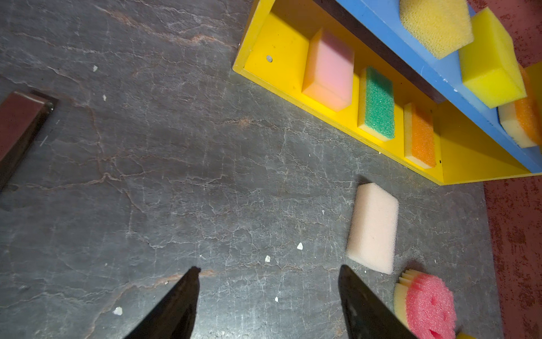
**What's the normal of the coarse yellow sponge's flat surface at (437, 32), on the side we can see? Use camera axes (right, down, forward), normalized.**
x=-0.16, y=0.93, z=-0.34

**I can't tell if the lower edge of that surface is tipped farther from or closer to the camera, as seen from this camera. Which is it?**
farther

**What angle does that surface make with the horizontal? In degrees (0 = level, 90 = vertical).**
88 degrees

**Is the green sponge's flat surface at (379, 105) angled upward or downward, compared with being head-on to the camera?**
up

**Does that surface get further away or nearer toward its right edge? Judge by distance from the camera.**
further away

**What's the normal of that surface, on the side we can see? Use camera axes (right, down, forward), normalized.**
x=0.42, y=-0.18, z=-0.89

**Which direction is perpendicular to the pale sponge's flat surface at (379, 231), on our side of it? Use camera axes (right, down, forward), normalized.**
x=0.40, y=-0.21, z=-0.89

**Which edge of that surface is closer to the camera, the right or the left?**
left

